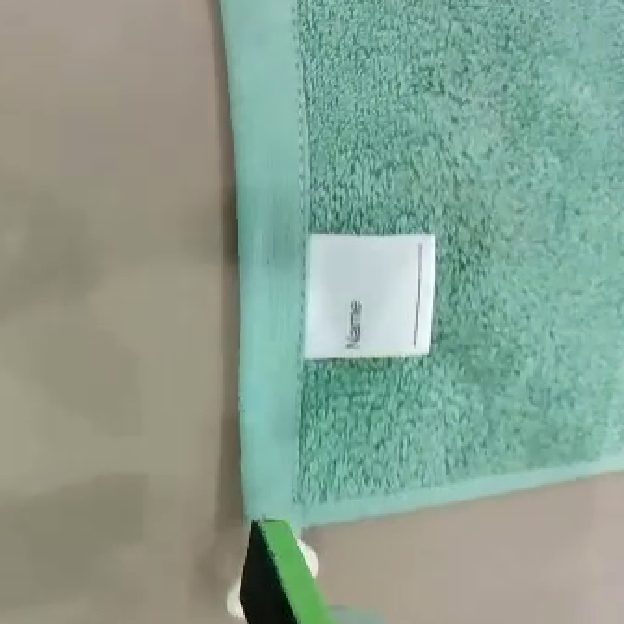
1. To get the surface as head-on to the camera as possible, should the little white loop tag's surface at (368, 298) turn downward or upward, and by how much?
Turn it 15° up.
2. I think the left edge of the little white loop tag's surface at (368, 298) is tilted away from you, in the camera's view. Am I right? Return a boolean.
False
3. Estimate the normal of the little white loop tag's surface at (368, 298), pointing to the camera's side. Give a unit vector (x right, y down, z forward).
x=0.30, y=0.25, z=-0.92
